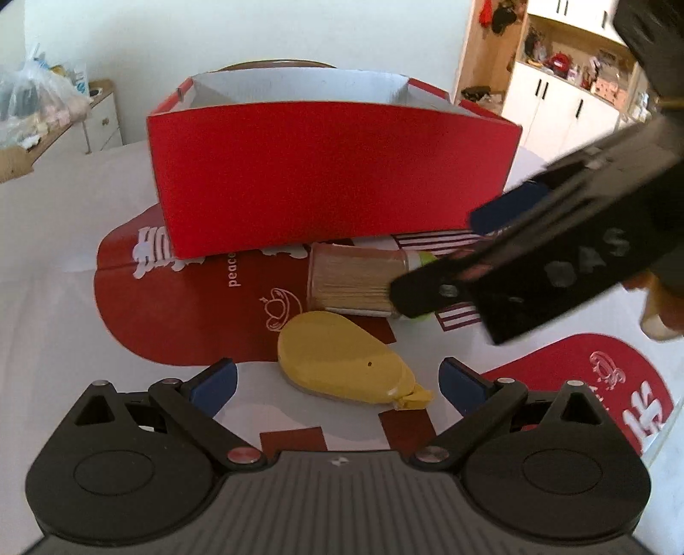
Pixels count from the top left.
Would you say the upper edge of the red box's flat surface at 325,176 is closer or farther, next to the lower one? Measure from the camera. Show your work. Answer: Normal (right, down, forward): (0.29, 0.72, -0.63)
Result: Closer
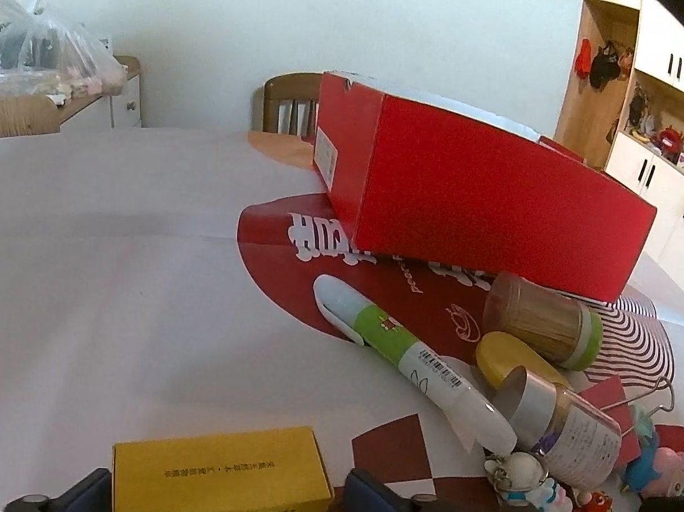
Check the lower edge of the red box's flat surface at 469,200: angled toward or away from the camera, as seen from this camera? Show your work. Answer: Normal (right, down, forward): (0.15, 0.55, -0.82)
Result: Away
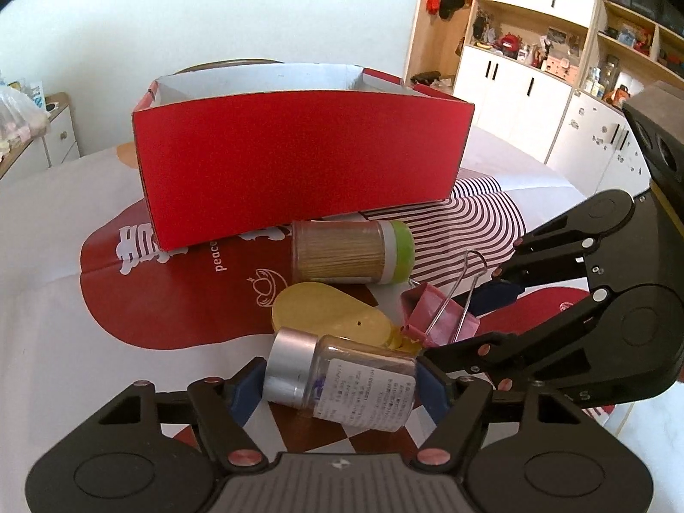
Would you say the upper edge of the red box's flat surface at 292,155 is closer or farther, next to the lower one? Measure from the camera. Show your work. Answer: Normal (right, down, forward): (0.43, 0.65, -0.62)
Result: Closer
